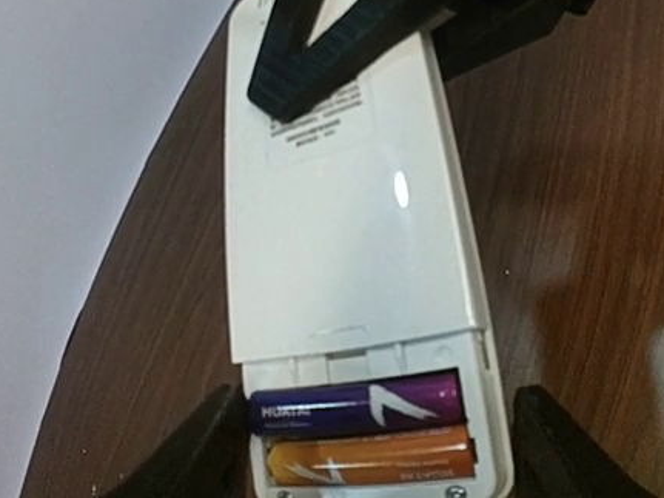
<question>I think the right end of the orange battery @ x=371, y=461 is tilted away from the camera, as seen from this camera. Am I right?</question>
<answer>no</answer>
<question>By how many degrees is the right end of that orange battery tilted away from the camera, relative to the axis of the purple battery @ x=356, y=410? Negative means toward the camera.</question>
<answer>-2</answer>
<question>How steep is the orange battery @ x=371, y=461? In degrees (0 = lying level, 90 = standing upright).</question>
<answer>8 degrees</answer>
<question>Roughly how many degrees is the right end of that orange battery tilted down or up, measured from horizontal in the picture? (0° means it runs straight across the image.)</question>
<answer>up by 3 degrees</answer>
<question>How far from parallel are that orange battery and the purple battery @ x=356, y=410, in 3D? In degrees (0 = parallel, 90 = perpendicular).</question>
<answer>2 degrees</answer>
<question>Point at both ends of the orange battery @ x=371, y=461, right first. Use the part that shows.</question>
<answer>x=473, y=452 and x=268, y=463</answer>
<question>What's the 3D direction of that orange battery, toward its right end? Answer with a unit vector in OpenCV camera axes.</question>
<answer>(0.87, -0.21, -0.44)</answer>
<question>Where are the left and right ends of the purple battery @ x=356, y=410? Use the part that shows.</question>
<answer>x=249, y=417 and x=461, y=396</answer>
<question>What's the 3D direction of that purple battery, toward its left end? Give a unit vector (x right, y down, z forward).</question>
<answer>(-0.89, 0.21, 0.41)</answer>
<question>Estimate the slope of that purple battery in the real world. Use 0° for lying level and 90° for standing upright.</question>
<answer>10 degrees</answer>
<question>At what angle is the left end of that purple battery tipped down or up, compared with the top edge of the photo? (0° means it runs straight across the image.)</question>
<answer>down by 6 degrees</answer>
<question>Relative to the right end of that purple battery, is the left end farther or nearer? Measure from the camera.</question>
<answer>farther</answer>
